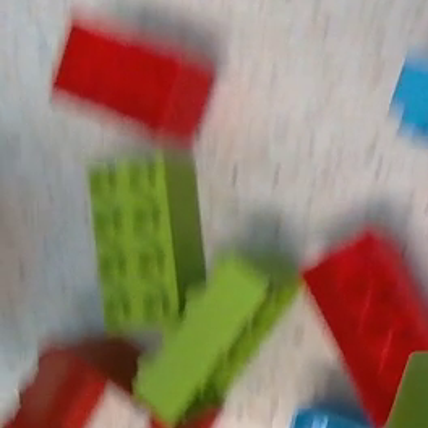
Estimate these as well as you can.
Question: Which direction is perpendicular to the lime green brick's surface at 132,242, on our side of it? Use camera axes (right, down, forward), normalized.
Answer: x=-0.53, y=-0.02, z=-0.85

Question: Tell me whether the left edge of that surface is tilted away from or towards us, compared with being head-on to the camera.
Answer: Away.

